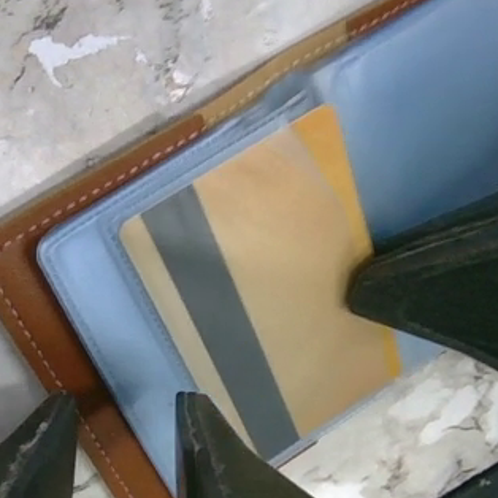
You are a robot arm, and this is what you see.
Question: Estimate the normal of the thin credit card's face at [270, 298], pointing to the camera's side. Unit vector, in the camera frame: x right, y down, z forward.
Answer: [0.49, 0.27, -0.83]

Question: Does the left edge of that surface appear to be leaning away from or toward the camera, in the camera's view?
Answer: Toward the camera.

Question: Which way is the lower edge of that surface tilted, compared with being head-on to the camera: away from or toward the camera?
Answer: Away from the camera.

